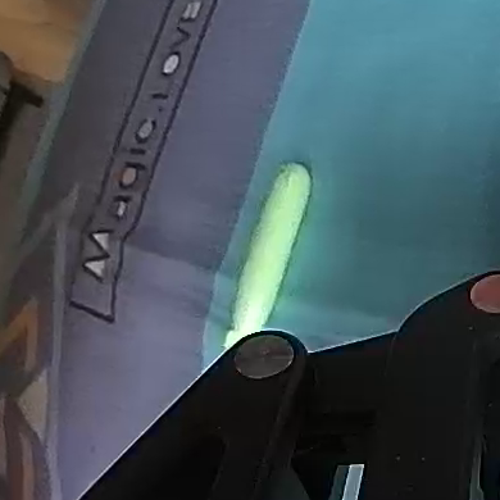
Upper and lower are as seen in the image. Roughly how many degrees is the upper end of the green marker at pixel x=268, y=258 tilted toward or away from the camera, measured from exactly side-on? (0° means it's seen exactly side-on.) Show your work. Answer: Ends: upper x=301, y=163; lower x=238, y=354
Axis, lower to upper (right, down, forward): x=0.36, y=-0.93, z=0.03
Result: 2 degrees away
